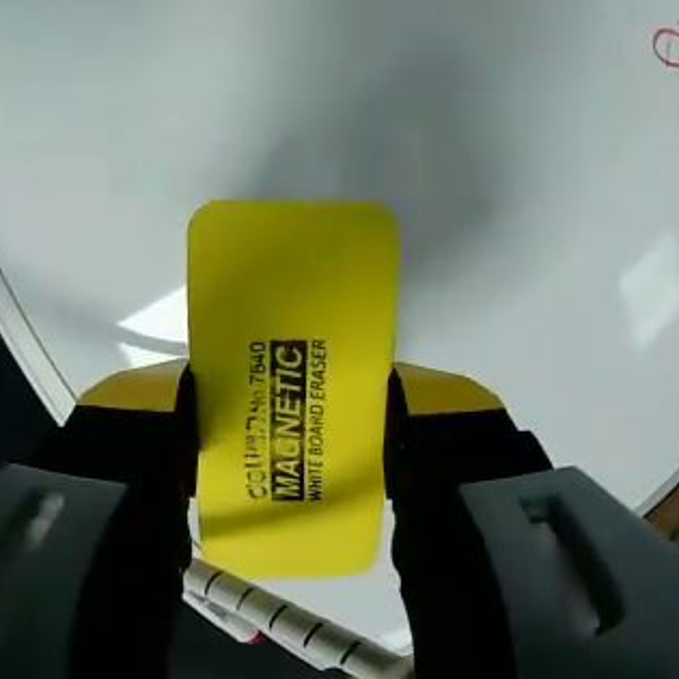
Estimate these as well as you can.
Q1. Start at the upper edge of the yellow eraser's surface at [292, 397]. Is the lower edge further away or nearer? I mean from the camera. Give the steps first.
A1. Normal (right, down, forward): (0.11, 0.25, -0.96)
Result: further away

